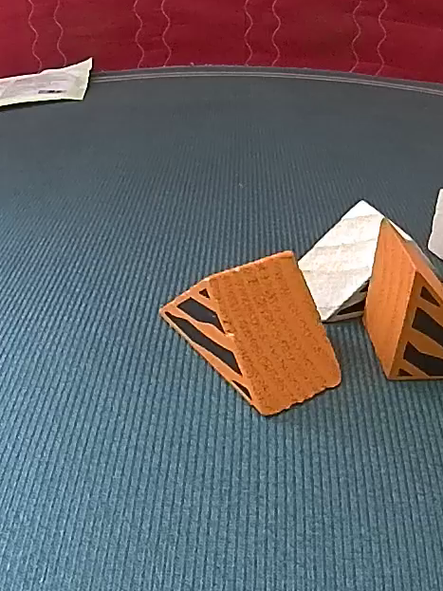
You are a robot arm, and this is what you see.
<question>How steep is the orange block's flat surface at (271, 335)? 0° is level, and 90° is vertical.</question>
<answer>46°</answer>
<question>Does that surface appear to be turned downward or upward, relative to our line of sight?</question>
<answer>upward</answer>
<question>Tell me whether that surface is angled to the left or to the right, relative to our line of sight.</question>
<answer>to the right</answer>
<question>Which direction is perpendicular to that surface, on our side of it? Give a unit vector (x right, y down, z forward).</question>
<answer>[0.38, -0.22, -0.90]</answer>
